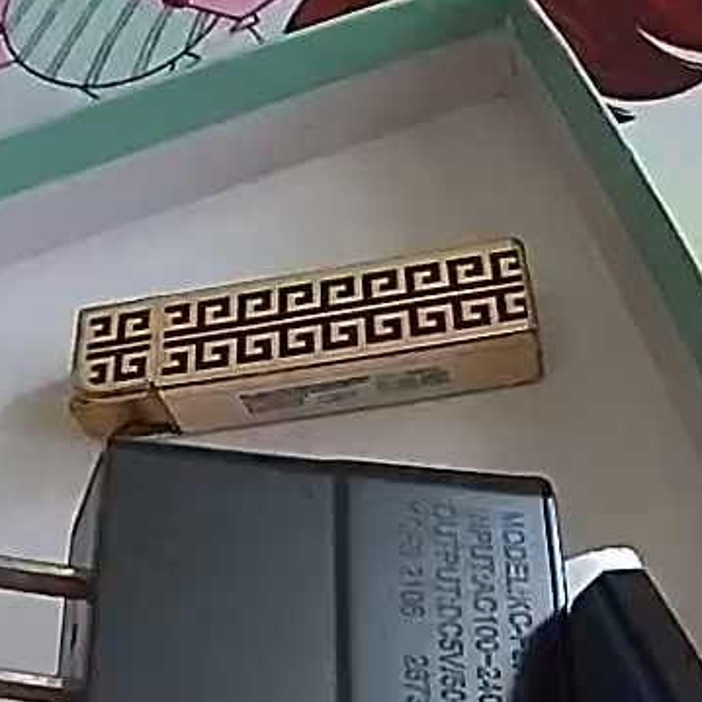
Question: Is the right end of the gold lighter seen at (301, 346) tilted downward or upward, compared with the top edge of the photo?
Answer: up

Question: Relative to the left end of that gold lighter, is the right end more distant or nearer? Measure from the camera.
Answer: nearer

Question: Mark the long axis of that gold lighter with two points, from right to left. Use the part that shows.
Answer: (534, 305) and (67, 386)

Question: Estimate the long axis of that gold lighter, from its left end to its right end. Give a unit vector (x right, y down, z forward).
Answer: [0.98, -0.17, -0.13]

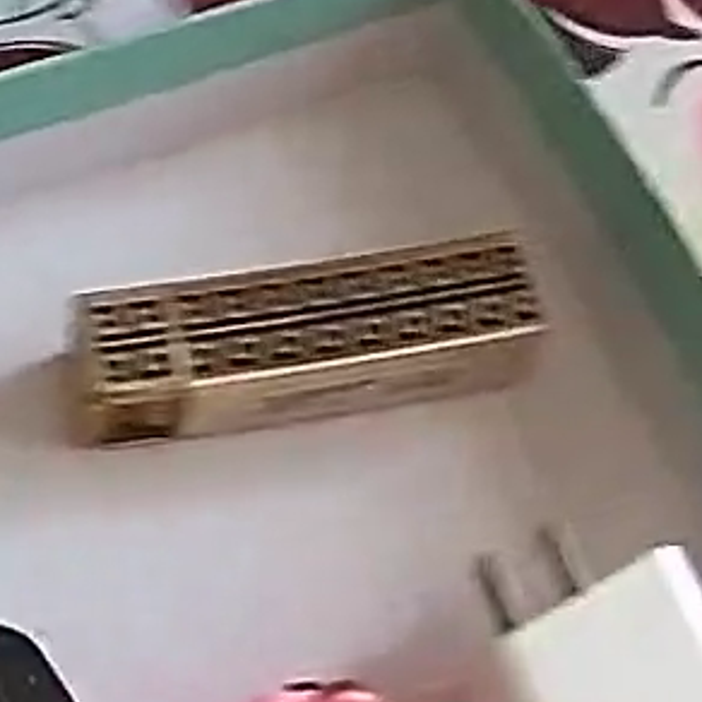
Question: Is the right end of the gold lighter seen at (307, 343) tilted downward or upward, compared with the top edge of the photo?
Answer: up

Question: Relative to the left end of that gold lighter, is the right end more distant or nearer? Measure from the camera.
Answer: more distant

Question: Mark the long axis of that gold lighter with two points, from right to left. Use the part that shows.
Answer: (539, 296) and (70, 382)

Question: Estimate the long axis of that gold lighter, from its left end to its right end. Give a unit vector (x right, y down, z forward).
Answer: [0.94, -0.14, 0.30]

